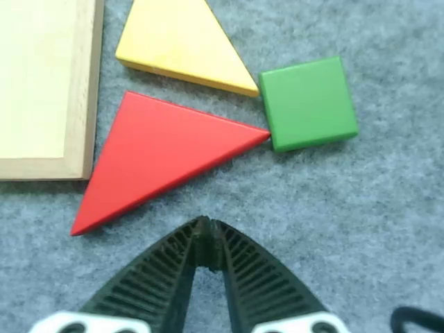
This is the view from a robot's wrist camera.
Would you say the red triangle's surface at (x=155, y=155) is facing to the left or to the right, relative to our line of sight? Left.
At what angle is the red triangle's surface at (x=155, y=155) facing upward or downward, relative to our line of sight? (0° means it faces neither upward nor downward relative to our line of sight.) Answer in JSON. {"direction": "up", "degrees": 13}
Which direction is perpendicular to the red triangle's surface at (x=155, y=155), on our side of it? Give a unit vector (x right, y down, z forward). x=-0.13, y=-0.18, z=-0.98
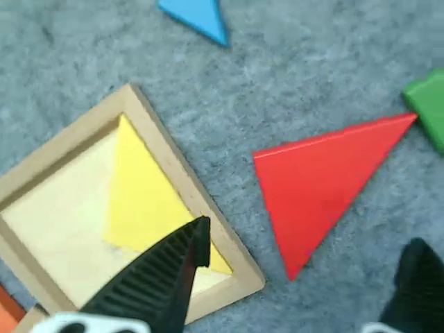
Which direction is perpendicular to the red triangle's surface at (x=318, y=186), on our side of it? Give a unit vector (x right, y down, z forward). x=-0.18, y=0.28, z=-0.94
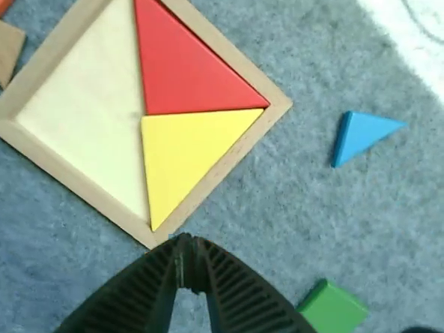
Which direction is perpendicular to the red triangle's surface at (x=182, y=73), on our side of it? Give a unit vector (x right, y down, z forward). x=0.11, y=0.13, z=-0.99
